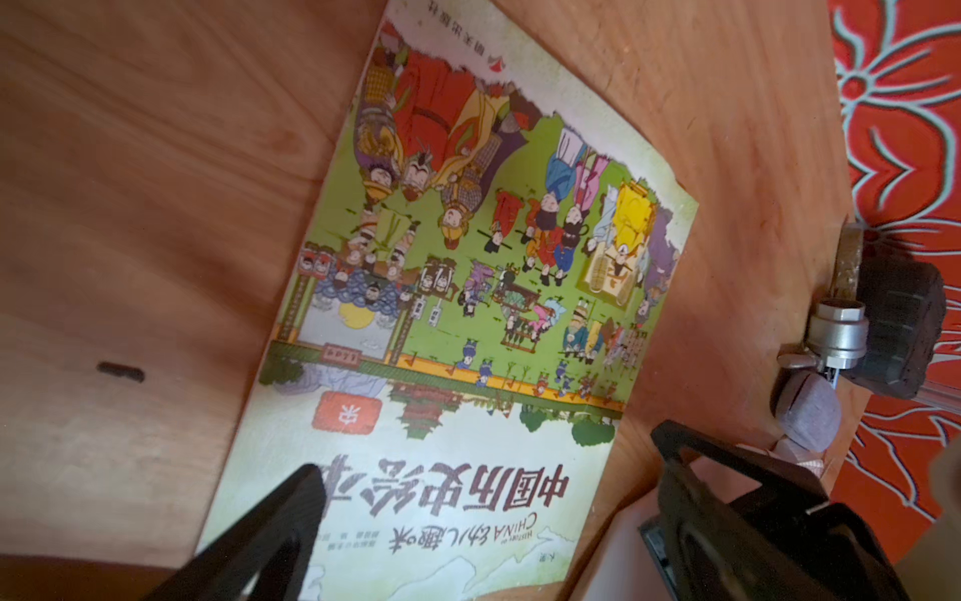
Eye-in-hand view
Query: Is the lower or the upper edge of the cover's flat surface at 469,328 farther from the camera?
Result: The lower edge.
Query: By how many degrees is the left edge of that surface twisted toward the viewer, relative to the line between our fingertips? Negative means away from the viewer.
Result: 28
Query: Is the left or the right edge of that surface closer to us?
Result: The left edge.
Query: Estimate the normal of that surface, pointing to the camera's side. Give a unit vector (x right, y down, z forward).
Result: [0.47, 0.23, -0.85]
